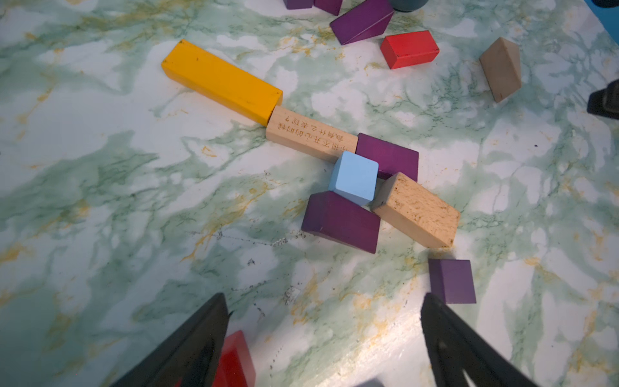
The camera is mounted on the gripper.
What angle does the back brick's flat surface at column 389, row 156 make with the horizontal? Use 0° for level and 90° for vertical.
2°
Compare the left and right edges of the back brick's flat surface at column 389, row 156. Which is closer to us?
left
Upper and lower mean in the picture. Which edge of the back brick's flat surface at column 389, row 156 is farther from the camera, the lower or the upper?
upper
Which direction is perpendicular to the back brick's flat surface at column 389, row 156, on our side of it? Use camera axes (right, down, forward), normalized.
[0.16, -0.22, -0.96]
